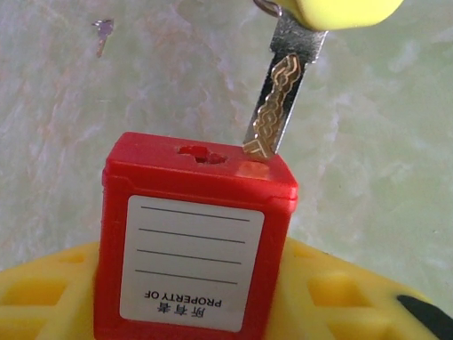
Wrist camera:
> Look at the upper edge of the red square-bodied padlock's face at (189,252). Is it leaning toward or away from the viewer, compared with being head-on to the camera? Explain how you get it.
Normal (right, down, forward): (0.08, 0.35, -0.93)
Result: Toward the viewer.
